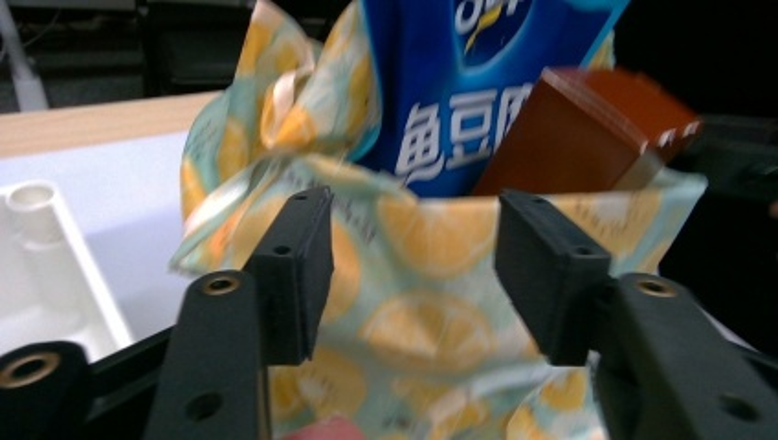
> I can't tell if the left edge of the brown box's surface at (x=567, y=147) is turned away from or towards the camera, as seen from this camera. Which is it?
Away from the camera.
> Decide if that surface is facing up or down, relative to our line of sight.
Down.
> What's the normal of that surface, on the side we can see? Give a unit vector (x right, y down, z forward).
x=-0.78, y=0.28, z=-0.56
